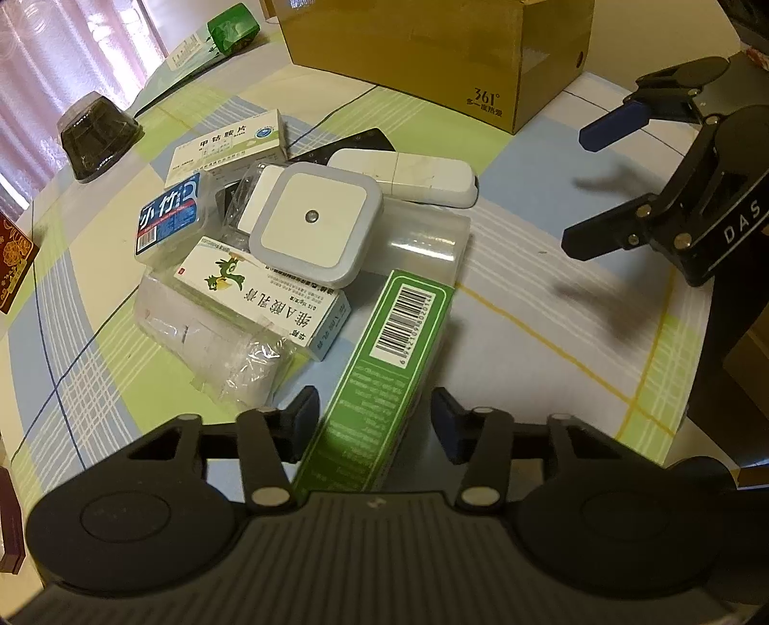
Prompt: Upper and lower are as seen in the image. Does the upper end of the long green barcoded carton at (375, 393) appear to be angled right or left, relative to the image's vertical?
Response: Right

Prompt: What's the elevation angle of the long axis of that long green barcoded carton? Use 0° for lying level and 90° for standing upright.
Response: 4 deg

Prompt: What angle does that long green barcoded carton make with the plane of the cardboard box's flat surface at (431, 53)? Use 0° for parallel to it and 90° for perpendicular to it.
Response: 68 deg

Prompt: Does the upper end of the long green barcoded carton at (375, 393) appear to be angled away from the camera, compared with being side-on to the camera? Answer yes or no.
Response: Yes

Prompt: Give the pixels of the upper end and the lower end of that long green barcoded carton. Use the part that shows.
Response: (424, 275) and (324, 509)

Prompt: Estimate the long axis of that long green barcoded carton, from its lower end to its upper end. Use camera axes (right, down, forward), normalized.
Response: [0.37, -0.82, 0.44]

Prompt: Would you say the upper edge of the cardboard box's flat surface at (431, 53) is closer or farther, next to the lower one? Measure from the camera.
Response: Closer

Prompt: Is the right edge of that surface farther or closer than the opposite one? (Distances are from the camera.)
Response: Closer

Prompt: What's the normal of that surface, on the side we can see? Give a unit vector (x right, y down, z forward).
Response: [-0.66, 0.71, -0.22]

